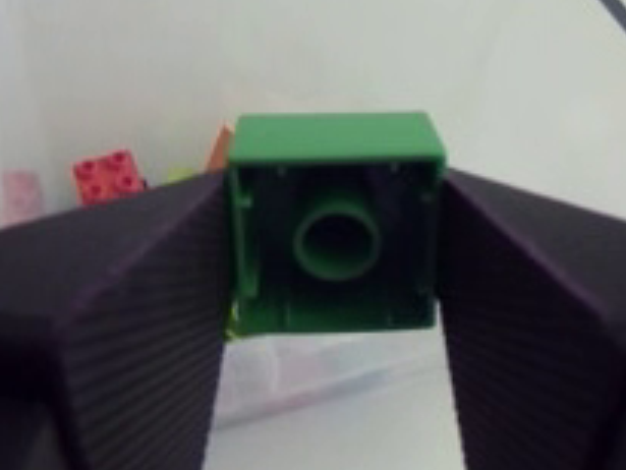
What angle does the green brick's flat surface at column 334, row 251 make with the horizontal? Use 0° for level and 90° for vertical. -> 59 degrees
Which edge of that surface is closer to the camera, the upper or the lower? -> Upper
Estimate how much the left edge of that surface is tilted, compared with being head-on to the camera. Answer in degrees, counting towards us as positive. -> 0
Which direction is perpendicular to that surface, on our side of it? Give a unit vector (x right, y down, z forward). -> (-0.03, 0.46, -0.89)
